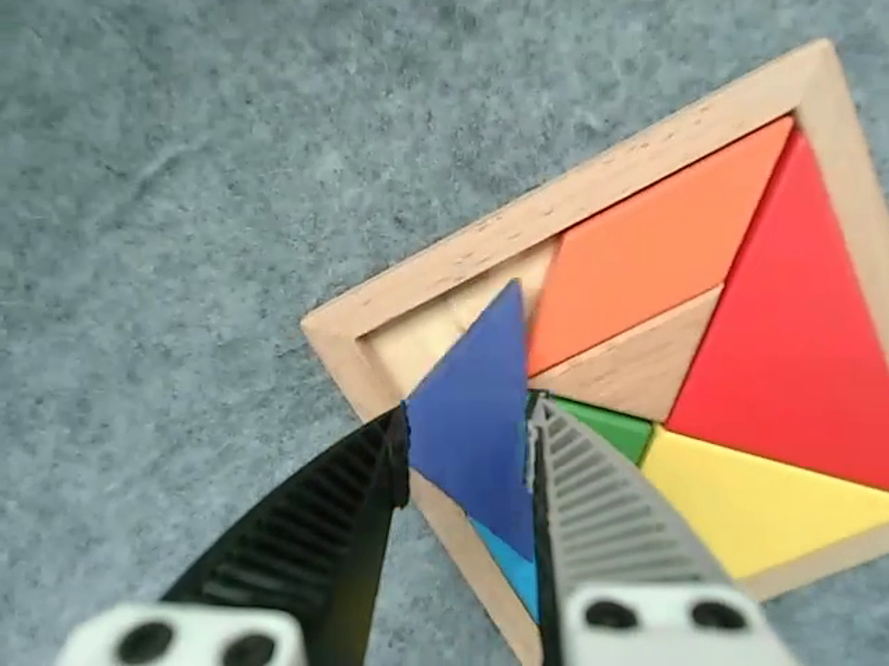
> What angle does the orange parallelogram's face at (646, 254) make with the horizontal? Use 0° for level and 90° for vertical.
1 degree.
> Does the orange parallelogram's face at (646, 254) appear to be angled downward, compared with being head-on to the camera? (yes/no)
Yes.
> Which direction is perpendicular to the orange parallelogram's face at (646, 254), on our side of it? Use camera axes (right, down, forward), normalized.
x=-0.06, y=0.31, z=-0.95
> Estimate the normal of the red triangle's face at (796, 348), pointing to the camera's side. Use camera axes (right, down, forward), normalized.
x=-0.03, y=0.32, z=-0.95
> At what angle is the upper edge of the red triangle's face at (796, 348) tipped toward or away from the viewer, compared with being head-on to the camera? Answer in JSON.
{"direction": "toward", "degrees": 22}
